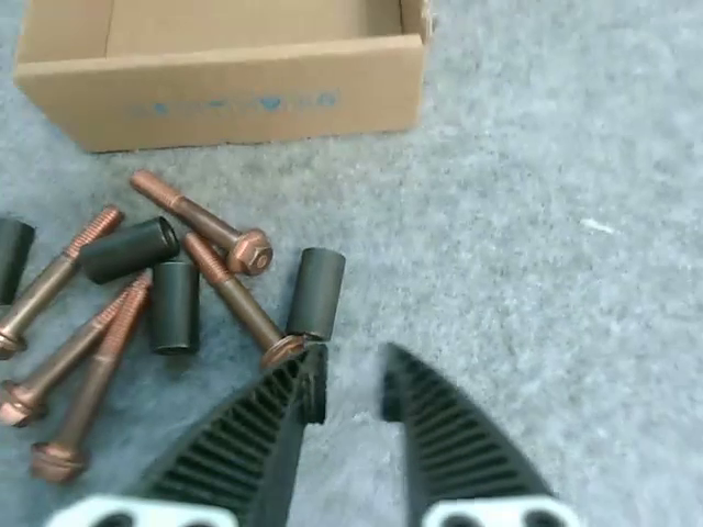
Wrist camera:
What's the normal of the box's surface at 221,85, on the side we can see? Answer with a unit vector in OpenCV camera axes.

(0.04, 0.94, -0.33)

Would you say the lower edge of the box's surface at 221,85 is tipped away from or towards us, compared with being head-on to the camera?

away

